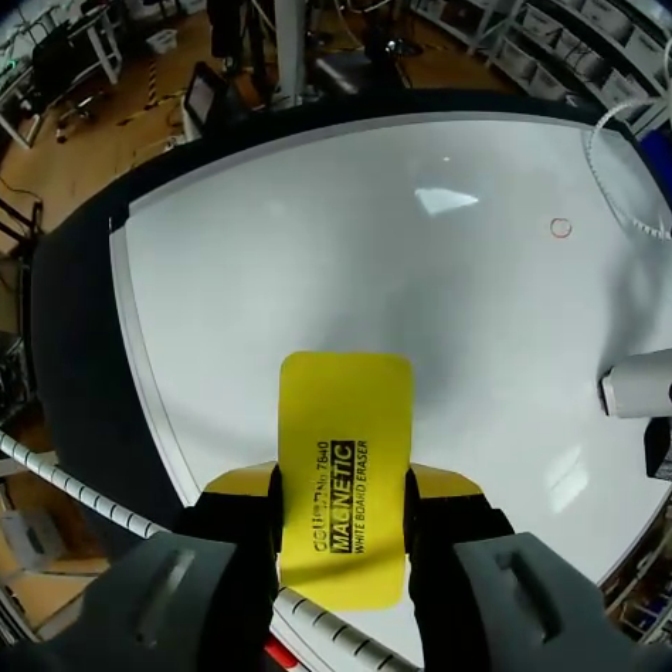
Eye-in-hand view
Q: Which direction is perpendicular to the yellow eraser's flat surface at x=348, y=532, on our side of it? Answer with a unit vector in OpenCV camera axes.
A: [-0.01, -0.20, -0.98]
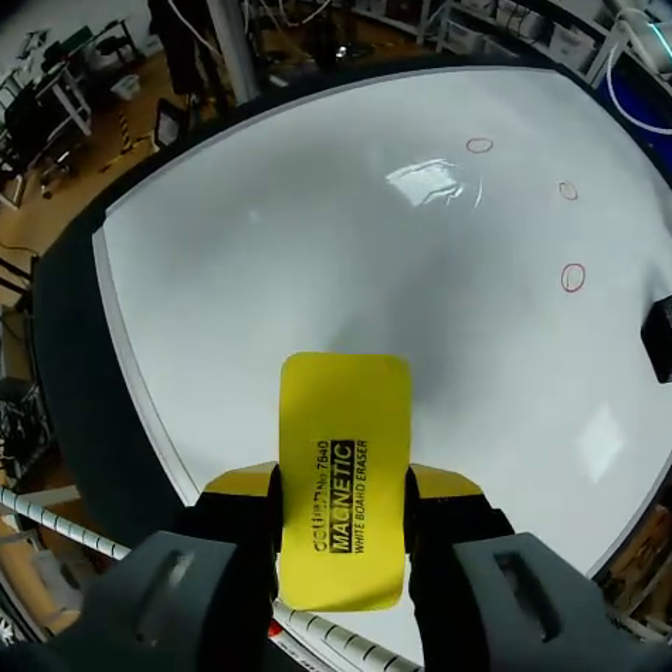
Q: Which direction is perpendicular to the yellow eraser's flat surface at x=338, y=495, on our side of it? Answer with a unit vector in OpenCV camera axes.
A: [0.02, -0.30, -0.95]
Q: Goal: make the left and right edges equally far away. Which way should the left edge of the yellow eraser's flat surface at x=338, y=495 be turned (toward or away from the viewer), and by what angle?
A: Turn it away from the viewer by 2°
